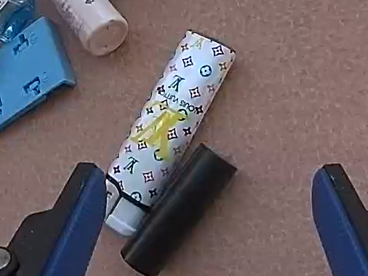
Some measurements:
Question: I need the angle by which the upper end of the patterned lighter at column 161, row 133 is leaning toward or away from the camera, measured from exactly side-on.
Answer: toward by 3 degrees

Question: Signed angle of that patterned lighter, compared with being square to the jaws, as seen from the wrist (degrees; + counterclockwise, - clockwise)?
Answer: -31

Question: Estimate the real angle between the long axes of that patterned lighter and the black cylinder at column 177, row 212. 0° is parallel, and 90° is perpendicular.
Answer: 5 degrees

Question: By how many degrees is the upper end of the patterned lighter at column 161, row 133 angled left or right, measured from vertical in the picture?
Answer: right by 29 degrees

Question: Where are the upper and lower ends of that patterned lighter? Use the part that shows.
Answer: column 213, row 39 and column 109, row 228

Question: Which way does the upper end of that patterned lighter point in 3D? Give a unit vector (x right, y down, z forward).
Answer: [0.48, -0.88, -0.03]

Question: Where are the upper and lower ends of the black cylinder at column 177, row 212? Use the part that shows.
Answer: column 217, row 153 and column 136, row 270

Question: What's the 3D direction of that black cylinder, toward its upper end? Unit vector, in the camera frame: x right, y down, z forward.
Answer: [0.55, -0.83, -0.07]

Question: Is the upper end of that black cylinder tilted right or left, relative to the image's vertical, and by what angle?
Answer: right by 35 degrees

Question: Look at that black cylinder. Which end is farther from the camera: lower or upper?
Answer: lower

